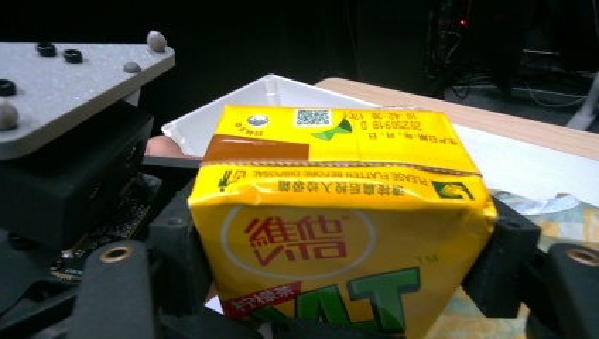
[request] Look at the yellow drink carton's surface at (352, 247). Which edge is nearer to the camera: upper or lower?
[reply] upper
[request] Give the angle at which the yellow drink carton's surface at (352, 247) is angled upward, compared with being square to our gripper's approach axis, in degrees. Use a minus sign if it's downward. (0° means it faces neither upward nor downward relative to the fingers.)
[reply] -15
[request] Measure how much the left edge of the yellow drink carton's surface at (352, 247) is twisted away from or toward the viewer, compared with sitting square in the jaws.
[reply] away by 1°
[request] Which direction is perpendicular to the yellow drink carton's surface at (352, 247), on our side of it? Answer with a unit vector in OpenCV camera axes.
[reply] [-0.02, 0.55, -0.83]
